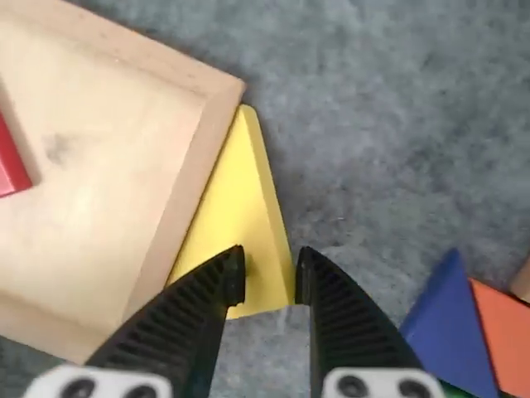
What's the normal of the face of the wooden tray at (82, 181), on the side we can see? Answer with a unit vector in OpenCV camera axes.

x=-0.04, y=0.23, z=-0.97

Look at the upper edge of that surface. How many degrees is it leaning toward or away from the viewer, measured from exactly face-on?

toward by 12°

